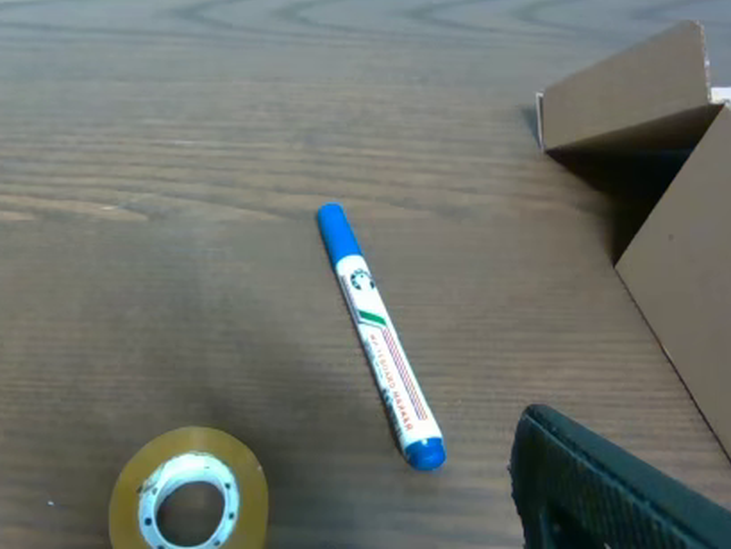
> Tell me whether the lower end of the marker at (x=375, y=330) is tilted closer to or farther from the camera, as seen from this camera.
Closer to the camera
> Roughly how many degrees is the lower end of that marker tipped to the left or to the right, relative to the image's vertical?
22° to the right
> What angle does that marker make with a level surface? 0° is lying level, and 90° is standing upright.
0°
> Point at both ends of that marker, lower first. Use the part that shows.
(x=431, y=470) and (x=325, y=205)
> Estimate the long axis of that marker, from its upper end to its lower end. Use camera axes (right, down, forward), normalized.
(0.31, 0.75, -0.58)
